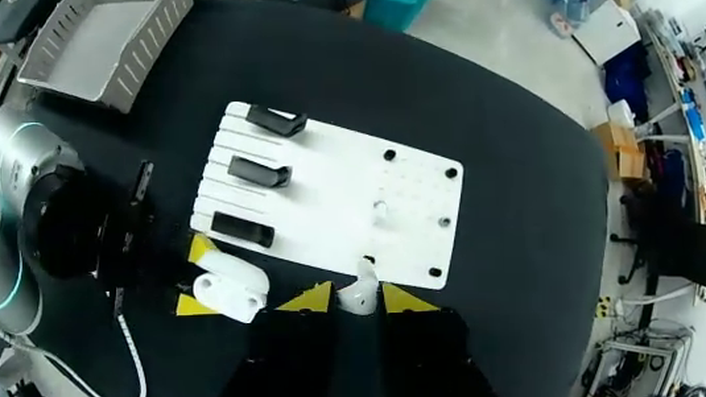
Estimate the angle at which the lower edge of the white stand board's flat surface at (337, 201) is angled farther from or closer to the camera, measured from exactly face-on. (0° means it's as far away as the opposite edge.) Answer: Closer by 7°.
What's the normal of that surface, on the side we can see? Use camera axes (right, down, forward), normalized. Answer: x=0.15, y=-0.13, z=-0.98
